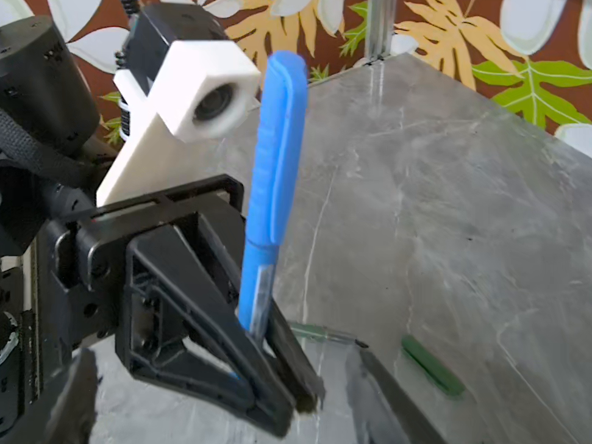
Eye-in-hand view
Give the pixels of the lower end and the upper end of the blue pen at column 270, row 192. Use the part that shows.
column 248, row 341 and column 291, row 52
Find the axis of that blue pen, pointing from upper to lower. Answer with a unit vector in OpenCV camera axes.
x=-0.18, y=0.84, z=0.52
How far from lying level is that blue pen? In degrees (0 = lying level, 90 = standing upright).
69°
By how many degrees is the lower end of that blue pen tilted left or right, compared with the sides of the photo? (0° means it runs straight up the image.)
left by 9°
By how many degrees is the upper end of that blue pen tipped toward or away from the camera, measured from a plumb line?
away from the camera by 16°
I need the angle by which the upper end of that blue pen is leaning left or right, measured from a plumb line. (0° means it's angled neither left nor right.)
right by 14°
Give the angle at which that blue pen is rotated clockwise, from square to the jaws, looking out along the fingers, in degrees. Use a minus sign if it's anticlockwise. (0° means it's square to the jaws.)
5
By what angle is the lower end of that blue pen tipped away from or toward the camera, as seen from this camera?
away from the camera by 31°
